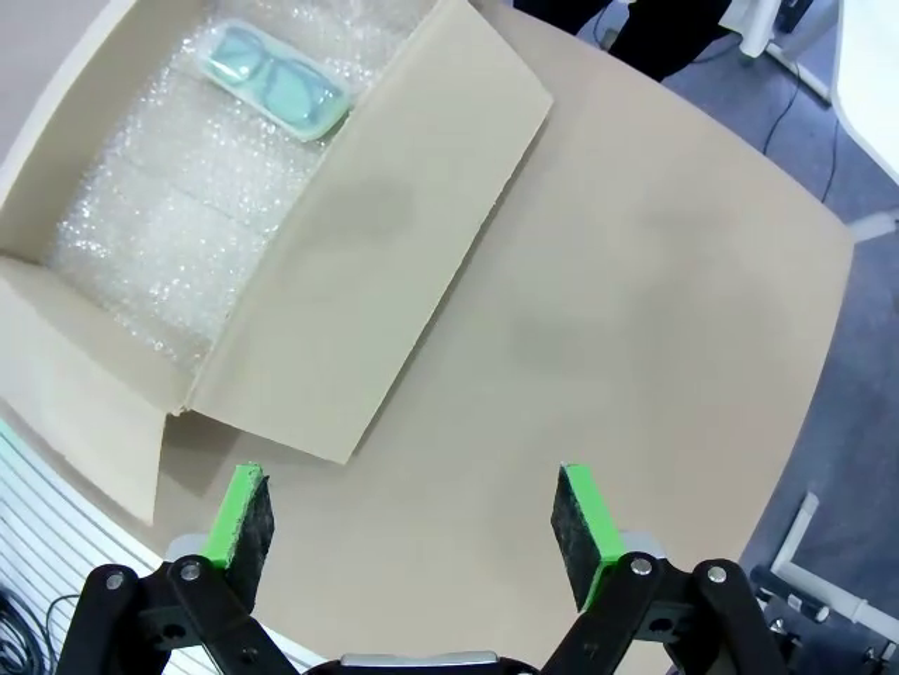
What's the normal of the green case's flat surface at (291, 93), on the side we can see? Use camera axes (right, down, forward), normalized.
[-0.03, 0.07, -1.00]
